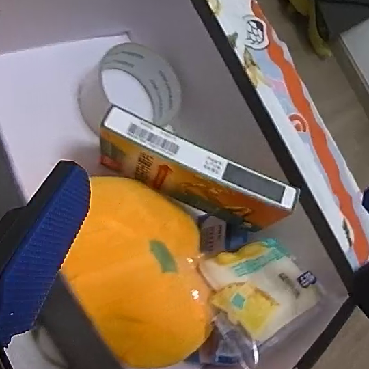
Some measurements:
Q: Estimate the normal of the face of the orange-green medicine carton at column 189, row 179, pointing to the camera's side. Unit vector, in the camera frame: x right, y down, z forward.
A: x=-0.34, y=0.84, z=-0.43
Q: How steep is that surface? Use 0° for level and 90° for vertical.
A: 86°.
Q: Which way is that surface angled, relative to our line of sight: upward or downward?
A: Downward.
